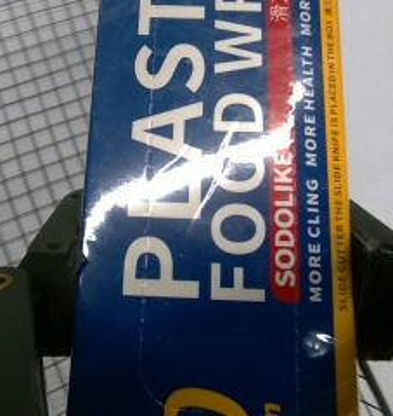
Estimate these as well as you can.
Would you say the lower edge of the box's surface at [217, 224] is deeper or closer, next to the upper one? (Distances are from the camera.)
Closer
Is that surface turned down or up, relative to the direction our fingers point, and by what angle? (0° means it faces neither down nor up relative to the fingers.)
Up by 30°
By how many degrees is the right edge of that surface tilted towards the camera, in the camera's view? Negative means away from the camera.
-6
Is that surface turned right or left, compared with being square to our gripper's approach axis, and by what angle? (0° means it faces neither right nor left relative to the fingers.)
Left by 2°
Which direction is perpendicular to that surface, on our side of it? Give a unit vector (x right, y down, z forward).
x=0.06, y=-0.21, z=-0.98
